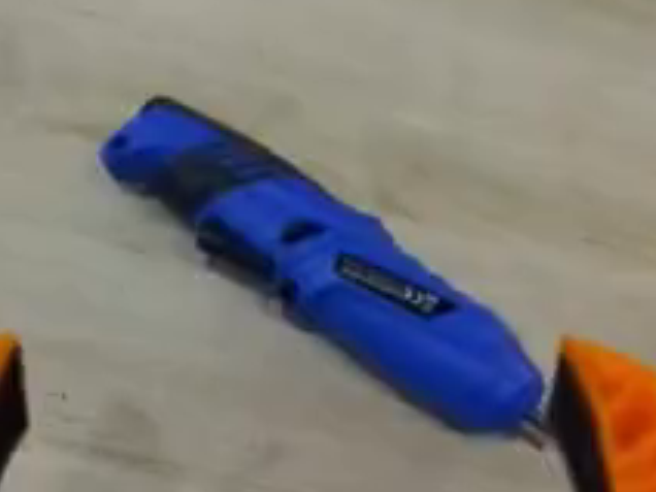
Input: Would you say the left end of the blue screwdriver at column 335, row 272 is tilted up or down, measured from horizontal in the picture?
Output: Up
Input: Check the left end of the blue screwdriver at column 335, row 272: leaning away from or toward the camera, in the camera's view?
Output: Away
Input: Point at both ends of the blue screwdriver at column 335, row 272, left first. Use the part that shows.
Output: column 125, row 112 and column 548, row 435
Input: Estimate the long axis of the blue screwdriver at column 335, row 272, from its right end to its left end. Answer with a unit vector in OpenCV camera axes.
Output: (-0.78, -0.60, 0.17)
